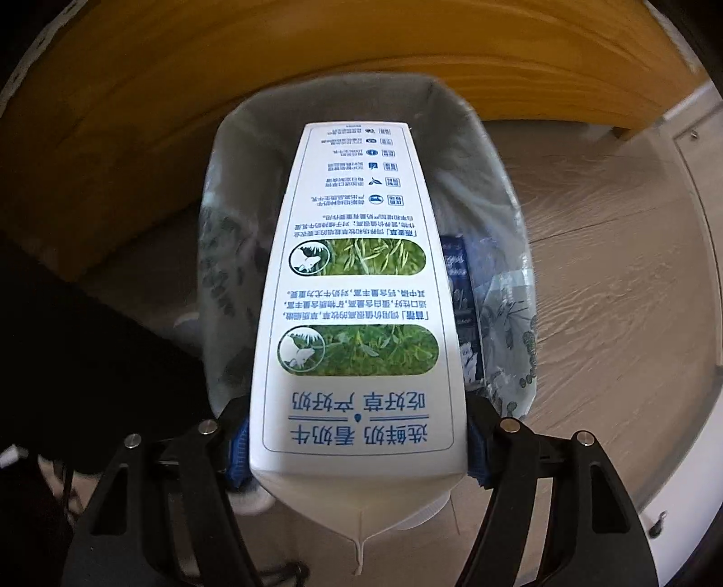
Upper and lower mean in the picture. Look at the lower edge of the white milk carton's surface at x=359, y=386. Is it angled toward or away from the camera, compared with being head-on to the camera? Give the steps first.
Normal (right, down, forward): [-0.01, -0.51, -0.86]
Result: toward
